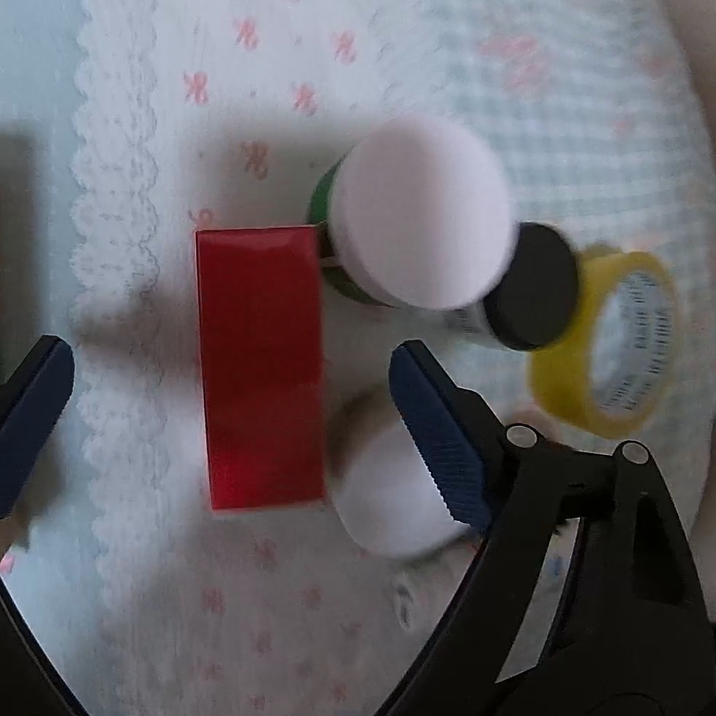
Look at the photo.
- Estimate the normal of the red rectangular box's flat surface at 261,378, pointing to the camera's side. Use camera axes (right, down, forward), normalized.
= x=0.34, y=0.25, z=-0.91
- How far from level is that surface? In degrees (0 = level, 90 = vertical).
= 7°
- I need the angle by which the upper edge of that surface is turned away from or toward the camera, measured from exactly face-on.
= 17° toward the camera
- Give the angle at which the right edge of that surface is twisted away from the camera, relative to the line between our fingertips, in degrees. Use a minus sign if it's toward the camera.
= 3
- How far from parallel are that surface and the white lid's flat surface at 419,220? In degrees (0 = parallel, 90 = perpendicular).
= 4°
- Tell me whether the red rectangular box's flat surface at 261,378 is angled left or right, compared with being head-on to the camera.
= Right
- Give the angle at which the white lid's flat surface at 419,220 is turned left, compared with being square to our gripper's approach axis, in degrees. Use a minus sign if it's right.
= -4
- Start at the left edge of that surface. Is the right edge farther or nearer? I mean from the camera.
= Farther
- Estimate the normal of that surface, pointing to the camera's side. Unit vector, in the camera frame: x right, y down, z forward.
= x=0.34, y=0.18, z=-0.92
